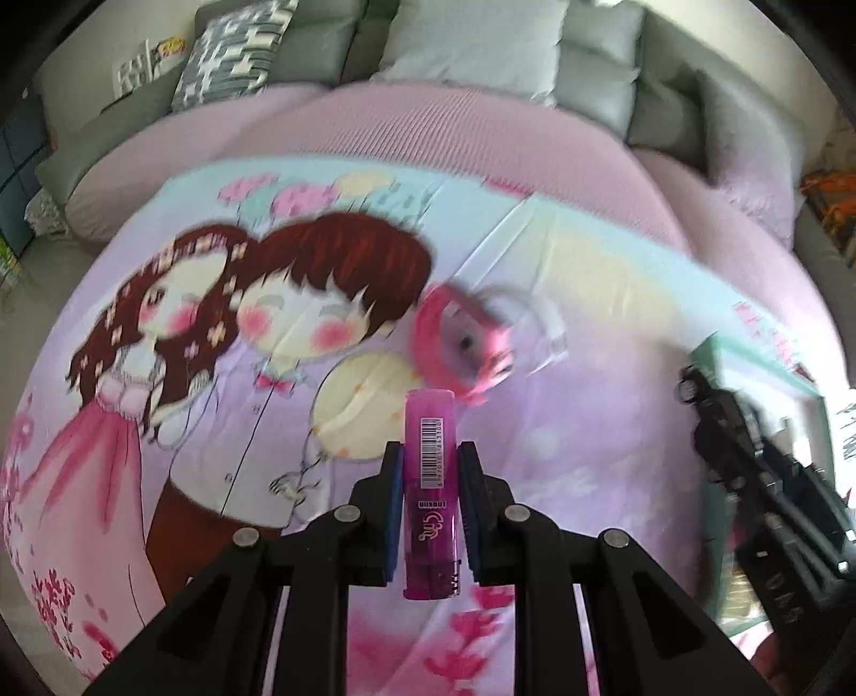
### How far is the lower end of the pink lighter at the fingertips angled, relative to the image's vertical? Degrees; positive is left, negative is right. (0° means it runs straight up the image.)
-2

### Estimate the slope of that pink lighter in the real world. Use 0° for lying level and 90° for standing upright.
4 degrees

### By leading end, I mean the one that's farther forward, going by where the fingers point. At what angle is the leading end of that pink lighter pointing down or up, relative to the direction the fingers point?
up by 51 degrees

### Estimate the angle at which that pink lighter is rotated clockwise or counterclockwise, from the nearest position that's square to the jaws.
counterclockwise by 2 degrees

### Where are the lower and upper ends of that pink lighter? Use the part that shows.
(x=434, y=599) and (x=427, y=388)

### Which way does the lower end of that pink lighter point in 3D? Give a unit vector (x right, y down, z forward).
[0.03, 0.89, -0.46]

